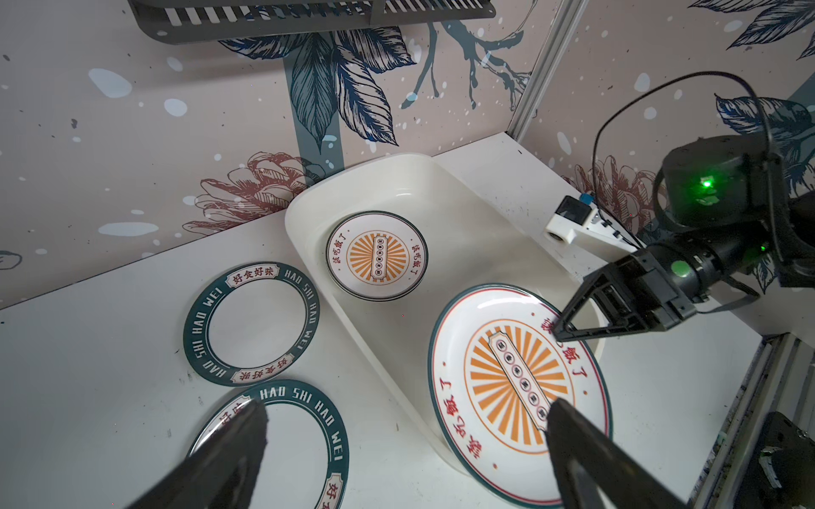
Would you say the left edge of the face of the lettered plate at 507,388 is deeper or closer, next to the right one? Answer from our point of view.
closer
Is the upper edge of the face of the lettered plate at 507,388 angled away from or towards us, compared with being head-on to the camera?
away
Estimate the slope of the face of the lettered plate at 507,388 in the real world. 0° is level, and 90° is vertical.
5°
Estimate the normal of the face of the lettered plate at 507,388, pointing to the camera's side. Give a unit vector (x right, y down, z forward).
[0.23, -0.55, -0.80]
